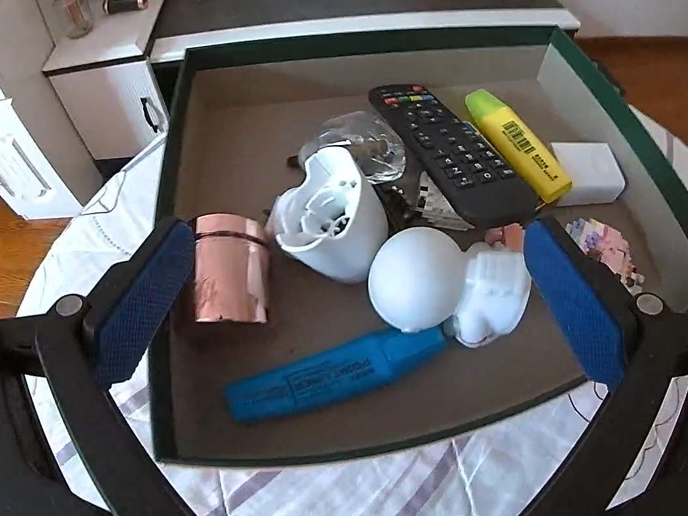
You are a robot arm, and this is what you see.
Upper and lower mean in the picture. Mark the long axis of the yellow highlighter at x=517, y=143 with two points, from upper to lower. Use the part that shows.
x=470, y=91 and x=562, y=196
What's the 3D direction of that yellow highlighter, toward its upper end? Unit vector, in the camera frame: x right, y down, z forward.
[-0.29, -0.82, 0.50]
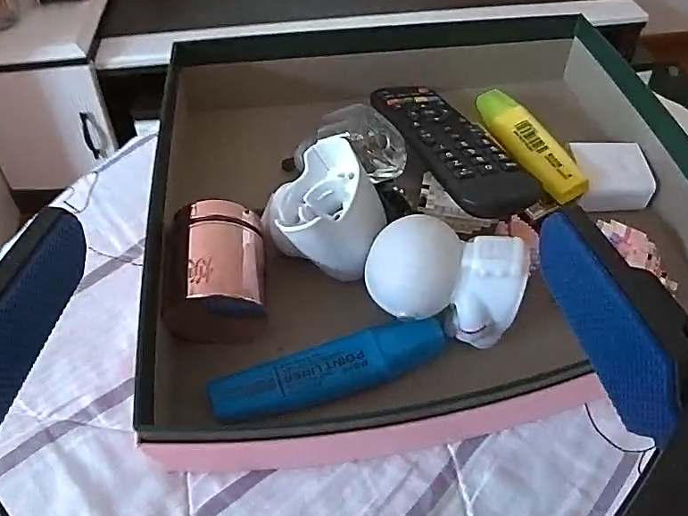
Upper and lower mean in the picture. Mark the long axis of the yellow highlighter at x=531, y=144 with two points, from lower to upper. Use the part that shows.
x=580, y=196 and x=481, y=92
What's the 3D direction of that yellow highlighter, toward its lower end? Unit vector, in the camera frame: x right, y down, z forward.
[0.29, 0.72, -0.63]
